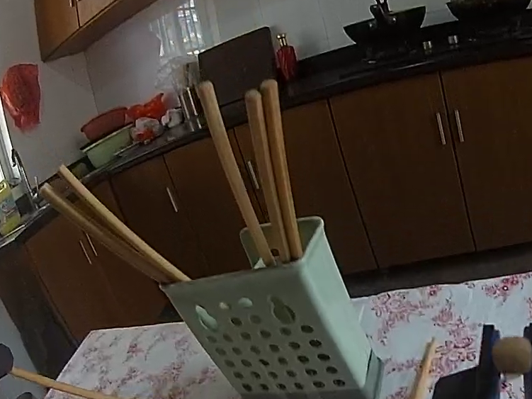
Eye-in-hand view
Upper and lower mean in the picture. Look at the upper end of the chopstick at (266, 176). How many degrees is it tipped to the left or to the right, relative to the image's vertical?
11 deg left.
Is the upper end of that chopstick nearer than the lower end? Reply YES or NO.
YES
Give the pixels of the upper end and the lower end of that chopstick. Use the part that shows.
(252, 89) and (287, 261)
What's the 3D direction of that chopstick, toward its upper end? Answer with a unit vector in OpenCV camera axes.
[-0.18, -0.69, -0.70]
